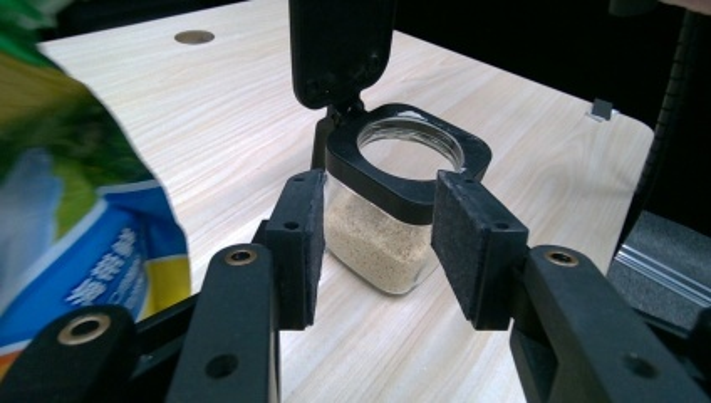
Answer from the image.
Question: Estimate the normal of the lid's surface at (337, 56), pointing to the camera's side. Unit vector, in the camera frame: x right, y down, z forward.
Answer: [0.74, 0.48, -0.48]

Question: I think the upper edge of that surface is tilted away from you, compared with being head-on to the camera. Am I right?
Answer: nope

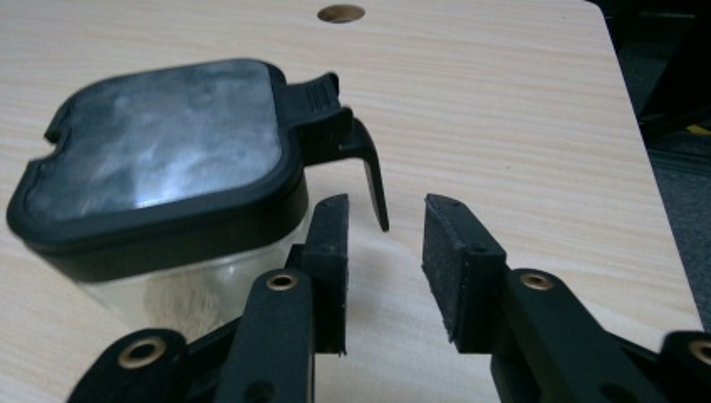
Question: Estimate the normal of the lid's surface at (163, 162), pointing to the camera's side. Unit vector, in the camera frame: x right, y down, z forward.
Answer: [-0.02, -0.64, -0.77]

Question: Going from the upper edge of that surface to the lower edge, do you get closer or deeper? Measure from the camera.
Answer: closer

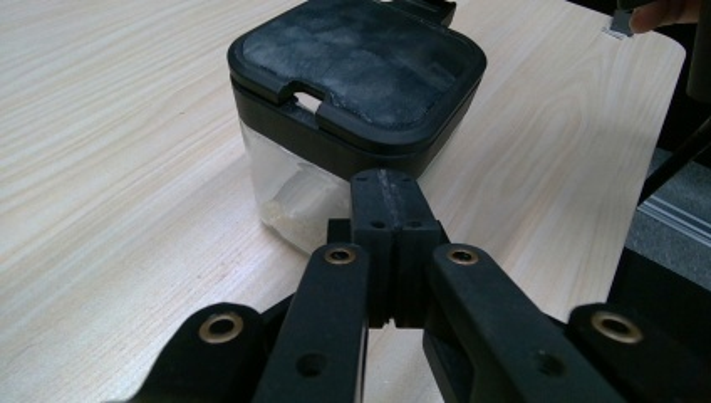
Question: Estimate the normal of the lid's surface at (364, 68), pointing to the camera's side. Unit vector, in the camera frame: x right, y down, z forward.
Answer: [0.10, -0.57, -0.82]

